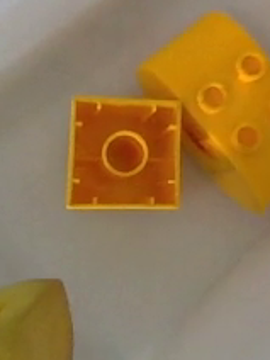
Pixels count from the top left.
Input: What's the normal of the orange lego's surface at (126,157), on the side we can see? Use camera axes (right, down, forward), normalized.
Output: (0.11, -0.02, -0.99)
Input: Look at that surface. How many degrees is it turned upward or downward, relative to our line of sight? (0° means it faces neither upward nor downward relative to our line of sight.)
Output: Up by 3 degrees
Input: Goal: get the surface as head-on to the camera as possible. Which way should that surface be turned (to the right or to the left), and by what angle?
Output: Turn it left by 6 degrees
